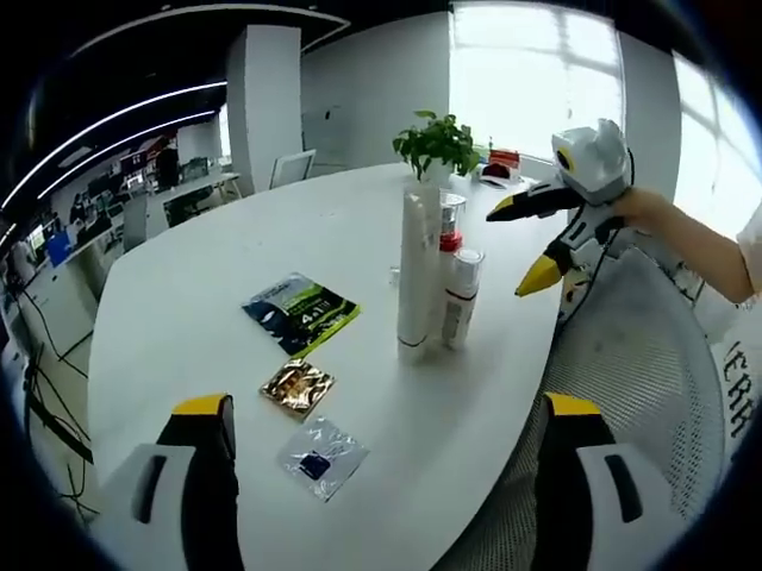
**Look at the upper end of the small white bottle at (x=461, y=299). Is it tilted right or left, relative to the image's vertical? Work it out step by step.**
Ends: upper (x=470, y=249); lower (x=450, y=348)
Result: Right.

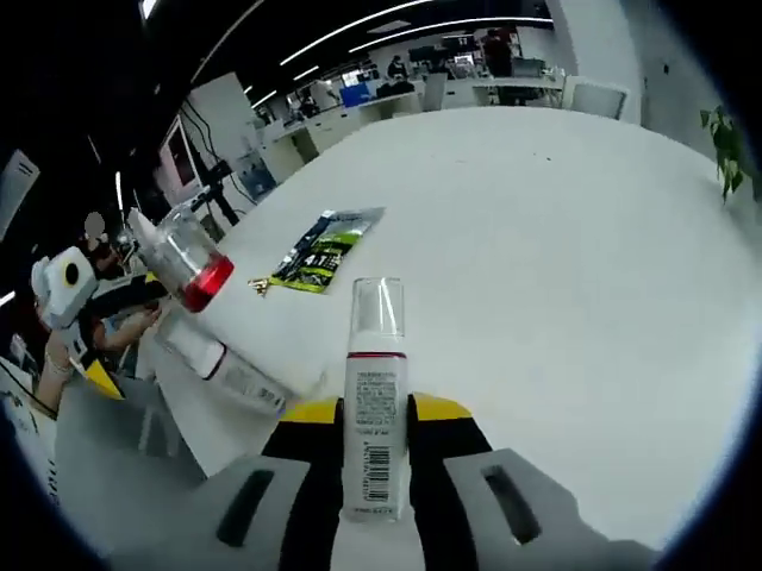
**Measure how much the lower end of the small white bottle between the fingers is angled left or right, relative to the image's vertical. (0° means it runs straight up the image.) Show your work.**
Ends: lower (x=370, y=521); upper (x=379, y=277)
Result: 2° left.

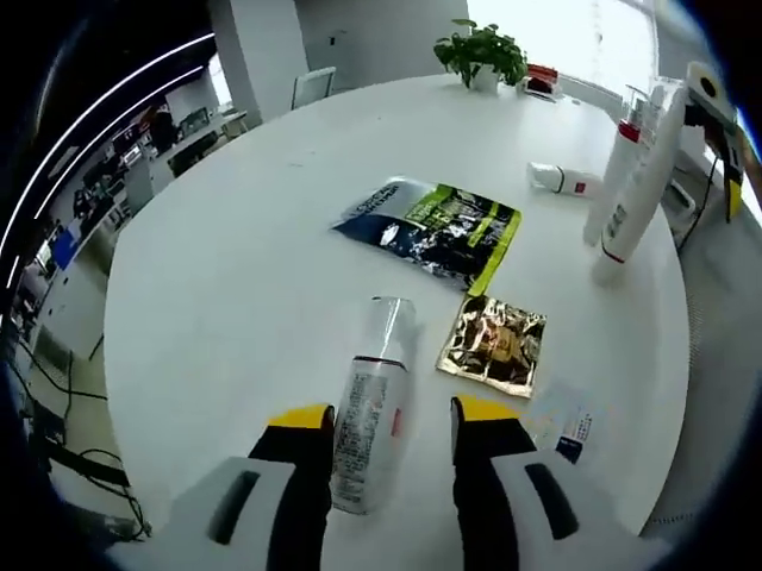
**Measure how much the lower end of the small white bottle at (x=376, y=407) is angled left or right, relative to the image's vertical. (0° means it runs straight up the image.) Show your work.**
Ends: lower (x=355, y=513); upper (x=395, y=297)
Result: 11° left.

